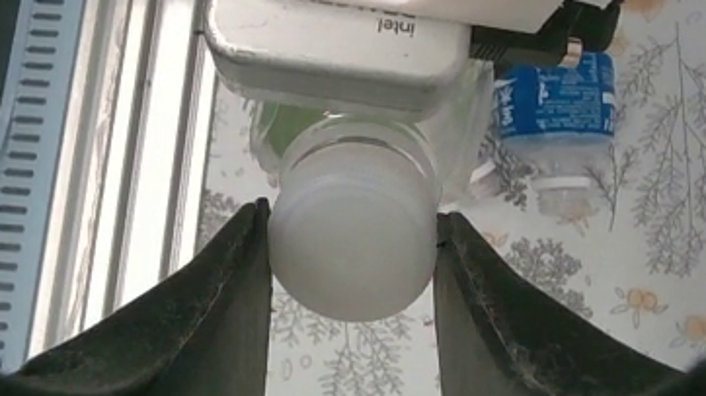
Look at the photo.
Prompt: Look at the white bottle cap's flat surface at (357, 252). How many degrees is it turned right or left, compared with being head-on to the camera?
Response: left by 3°

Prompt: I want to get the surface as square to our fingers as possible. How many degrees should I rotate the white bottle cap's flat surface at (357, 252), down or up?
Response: turn it down by 30°

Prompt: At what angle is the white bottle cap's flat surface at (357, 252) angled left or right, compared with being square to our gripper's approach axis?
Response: left by 2°

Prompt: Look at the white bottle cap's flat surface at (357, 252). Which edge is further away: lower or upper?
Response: lower

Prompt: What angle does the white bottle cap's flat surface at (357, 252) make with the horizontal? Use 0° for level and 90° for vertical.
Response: 33°

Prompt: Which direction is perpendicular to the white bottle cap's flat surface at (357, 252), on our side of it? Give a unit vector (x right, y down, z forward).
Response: x=-0.05, y=0.42, z=-0.90

